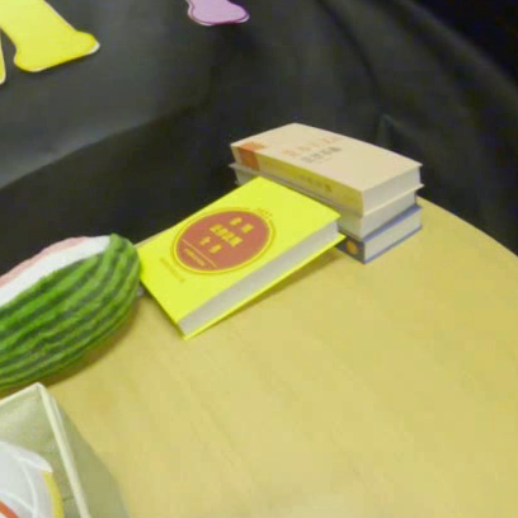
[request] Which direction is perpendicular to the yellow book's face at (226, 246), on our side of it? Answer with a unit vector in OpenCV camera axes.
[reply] (-0.20, -0.73, -0.65)
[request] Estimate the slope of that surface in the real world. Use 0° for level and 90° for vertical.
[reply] 10 deg
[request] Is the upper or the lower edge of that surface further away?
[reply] upper
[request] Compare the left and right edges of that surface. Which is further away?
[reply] left
